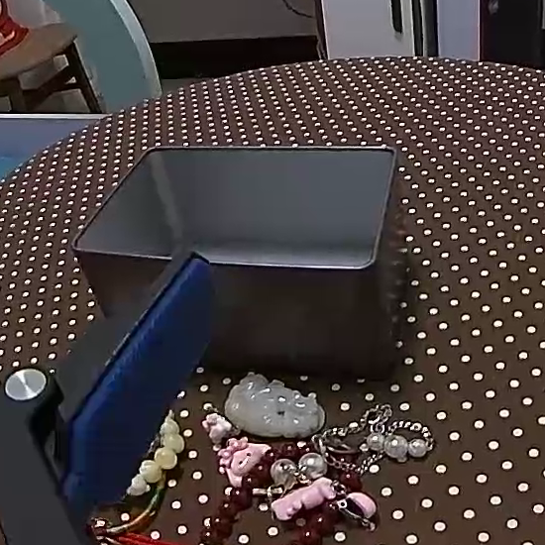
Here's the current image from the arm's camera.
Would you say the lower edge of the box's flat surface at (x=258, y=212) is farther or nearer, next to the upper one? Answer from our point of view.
nearer

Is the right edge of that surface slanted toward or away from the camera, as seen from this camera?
toward

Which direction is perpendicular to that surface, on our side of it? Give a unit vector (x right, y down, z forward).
(-0.21, -0.76, -0.61)

